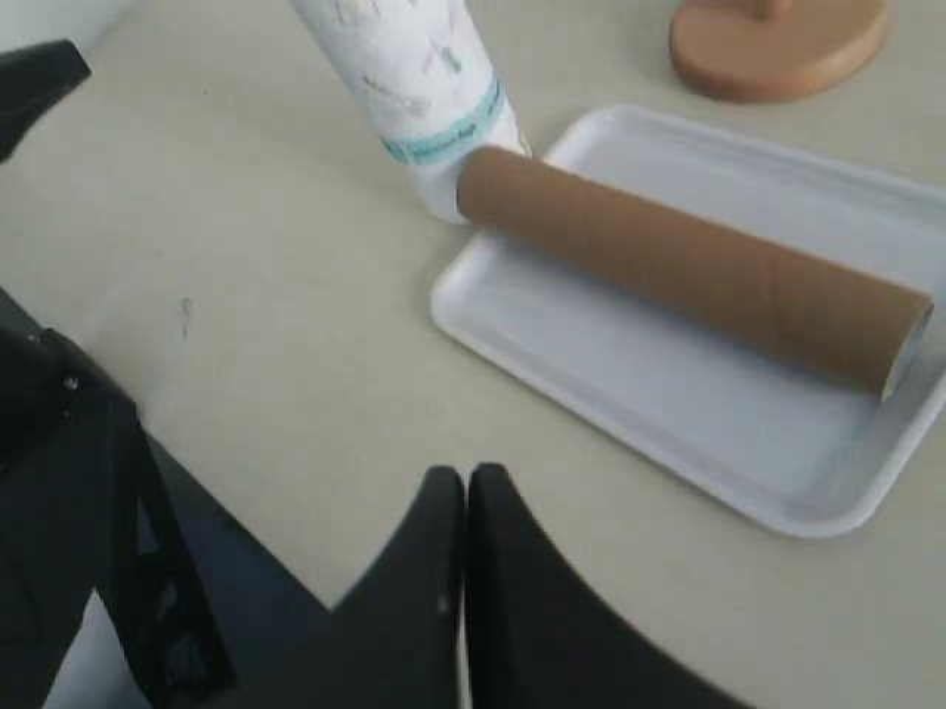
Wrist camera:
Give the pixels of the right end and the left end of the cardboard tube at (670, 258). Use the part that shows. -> (913, 355) and (461, 174)
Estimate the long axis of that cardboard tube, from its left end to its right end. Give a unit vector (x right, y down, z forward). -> [0.68, 0.42, -0.60]
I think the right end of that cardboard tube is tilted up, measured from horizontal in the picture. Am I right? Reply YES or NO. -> NO
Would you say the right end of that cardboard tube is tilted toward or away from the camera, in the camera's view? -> toward the camera
